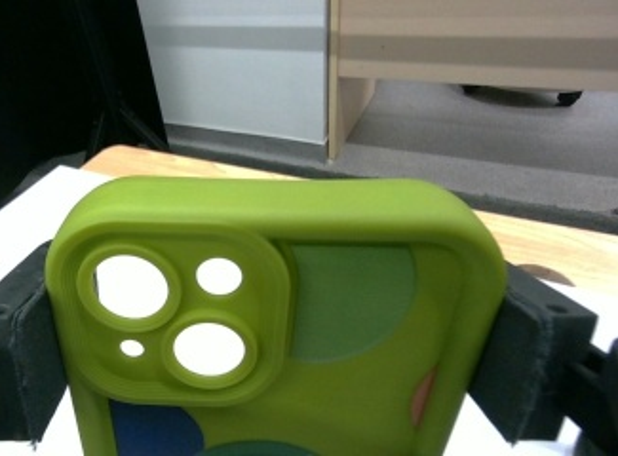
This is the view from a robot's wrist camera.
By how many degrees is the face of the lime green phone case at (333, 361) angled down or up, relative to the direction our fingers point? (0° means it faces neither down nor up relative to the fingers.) 5 deg down.
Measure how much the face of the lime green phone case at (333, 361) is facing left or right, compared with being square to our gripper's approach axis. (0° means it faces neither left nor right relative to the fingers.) 2 deg left.
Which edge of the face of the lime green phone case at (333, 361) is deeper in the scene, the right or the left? Right.
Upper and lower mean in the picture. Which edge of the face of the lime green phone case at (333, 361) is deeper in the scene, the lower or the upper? Lower.
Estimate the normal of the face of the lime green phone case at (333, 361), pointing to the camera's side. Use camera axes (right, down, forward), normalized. (0.17, 0.39, -0.91)
